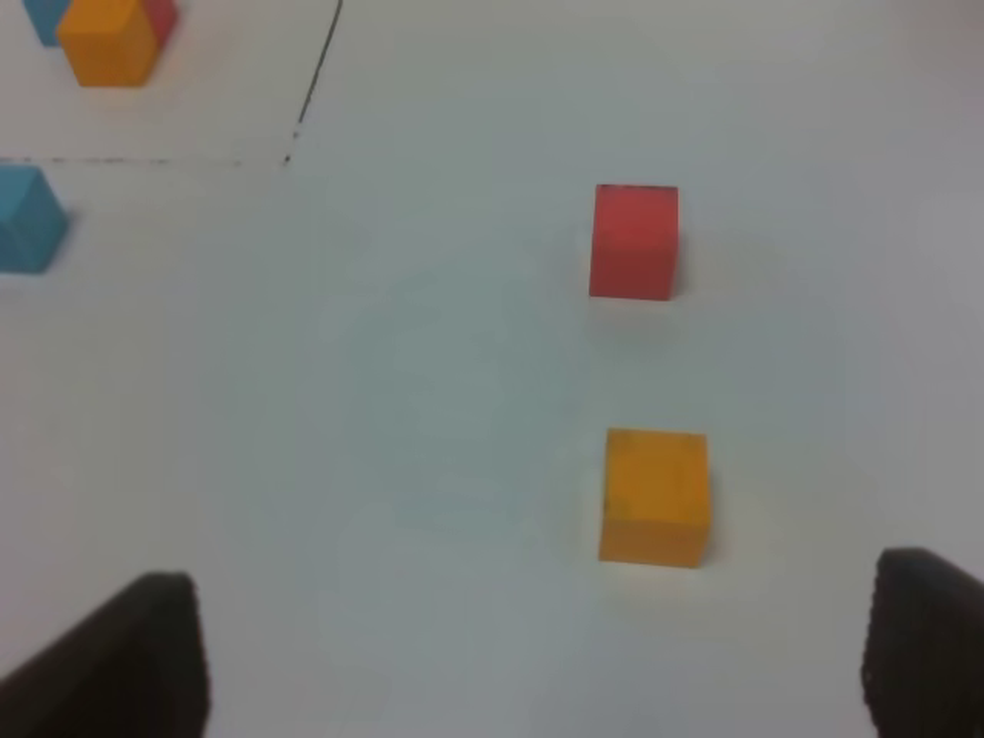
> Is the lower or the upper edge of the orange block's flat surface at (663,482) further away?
The upper edge.
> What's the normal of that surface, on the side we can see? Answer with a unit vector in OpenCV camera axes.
(-0.03, -0.59, -0.81)
